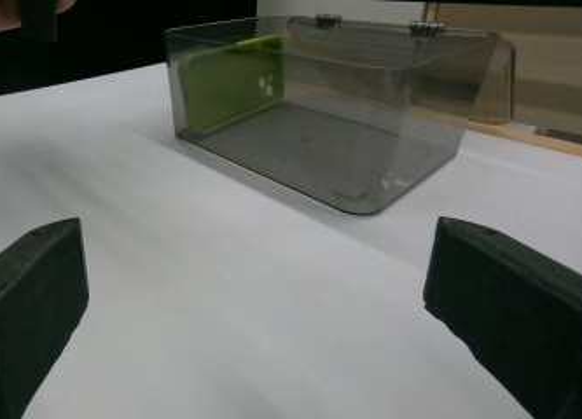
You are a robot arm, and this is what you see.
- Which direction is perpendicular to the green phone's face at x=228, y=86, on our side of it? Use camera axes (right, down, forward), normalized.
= (-0.65, 0.39, -0.65)
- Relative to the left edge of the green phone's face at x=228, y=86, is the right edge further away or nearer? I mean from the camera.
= Nearer
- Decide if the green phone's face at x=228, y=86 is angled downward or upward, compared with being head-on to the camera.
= Down
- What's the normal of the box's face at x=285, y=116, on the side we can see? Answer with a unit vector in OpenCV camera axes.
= (-0.64, 0.39, -0.66)
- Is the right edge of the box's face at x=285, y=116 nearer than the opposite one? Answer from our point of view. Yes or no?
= Yes
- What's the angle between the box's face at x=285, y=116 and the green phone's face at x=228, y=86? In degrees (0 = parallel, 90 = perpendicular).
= 1 deg
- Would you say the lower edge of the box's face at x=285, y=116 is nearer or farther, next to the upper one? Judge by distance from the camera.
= Farther
